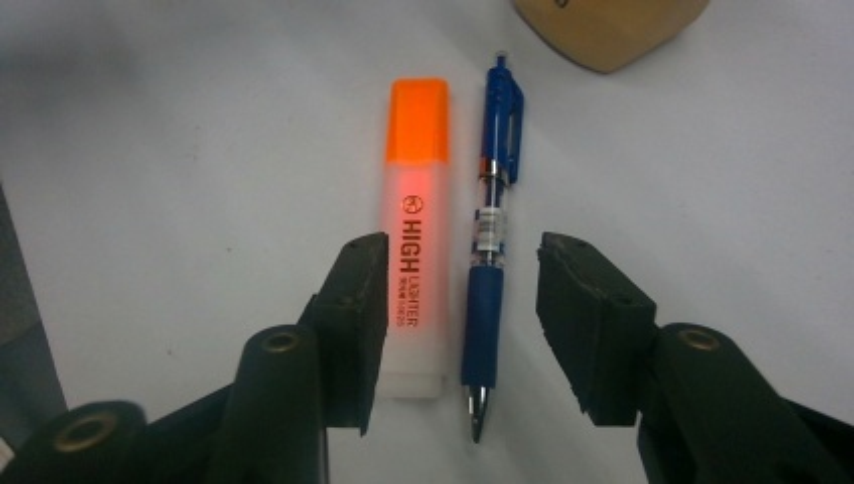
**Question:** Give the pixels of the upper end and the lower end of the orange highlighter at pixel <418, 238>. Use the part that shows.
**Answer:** <416, 79> and <419, 398>

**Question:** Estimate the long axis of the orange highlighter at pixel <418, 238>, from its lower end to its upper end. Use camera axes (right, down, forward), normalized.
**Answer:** (-0.02, -0.94, 0.35)

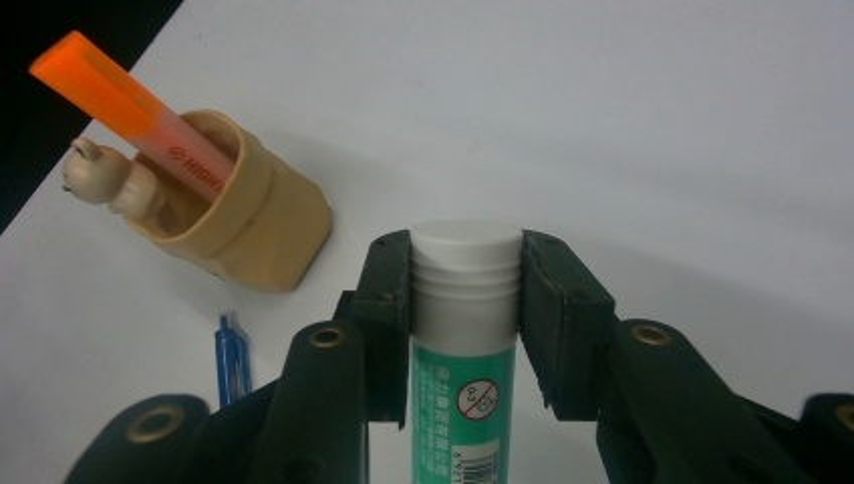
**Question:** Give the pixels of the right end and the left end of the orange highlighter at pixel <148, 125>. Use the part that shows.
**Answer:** <226, 185> and <49, 49>

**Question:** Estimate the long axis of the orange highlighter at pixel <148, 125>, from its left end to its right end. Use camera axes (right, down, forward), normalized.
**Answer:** (0.39, 0.48, 0.79)

